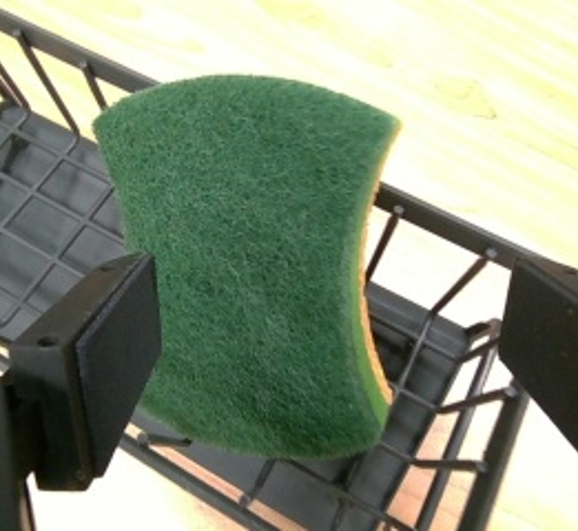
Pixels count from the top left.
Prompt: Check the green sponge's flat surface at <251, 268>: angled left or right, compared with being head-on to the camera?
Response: Left

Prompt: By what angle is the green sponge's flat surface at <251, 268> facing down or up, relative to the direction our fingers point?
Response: Up by 3°

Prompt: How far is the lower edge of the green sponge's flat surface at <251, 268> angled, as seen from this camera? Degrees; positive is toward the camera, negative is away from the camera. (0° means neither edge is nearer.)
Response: -16

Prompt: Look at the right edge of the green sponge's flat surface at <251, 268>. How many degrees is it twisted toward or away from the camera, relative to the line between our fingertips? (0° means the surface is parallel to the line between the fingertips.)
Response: Toward by 15°

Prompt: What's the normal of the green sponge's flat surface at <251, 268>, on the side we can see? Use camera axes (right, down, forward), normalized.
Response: x=-0.26, y=0.25, z=-0.93

